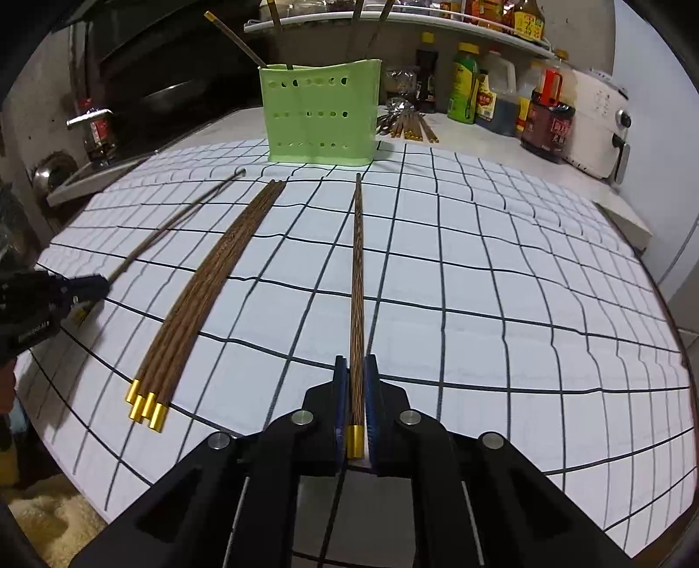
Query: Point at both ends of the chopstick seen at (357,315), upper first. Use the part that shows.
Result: (358,172) and (356,458)
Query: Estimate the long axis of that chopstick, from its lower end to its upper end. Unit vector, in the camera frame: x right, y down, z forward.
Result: [0.02, -0.72, 0.69]
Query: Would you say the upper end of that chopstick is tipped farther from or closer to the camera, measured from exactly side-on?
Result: Farther from the camera.
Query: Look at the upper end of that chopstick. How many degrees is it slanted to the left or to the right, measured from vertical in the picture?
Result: 0 degrees.
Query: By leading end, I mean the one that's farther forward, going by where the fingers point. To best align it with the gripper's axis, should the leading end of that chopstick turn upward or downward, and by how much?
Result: Turn it downward by 34 degrees.
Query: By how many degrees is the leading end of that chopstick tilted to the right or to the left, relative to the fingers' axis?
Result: To the right by 1 degree.
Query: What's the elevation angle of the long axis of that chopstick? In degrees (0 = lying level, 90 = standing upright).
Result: 1 degree.
